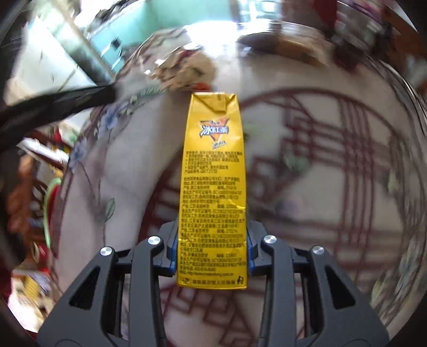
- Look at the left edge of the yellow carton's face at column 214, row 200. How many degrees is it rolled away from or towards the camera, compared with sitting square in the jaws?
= 2 degrees away from the camera.
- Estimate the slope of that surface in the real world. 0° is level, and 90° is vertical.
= 10 degrees.
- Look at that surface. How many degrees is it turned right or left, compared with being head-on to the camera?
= 1 degree left.
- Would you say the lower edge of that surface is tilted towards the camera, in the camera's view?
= Yep.
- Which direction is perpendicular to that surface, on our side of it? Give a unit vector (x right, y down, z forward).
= x=-0.02, y=-0.30, z=-0.95
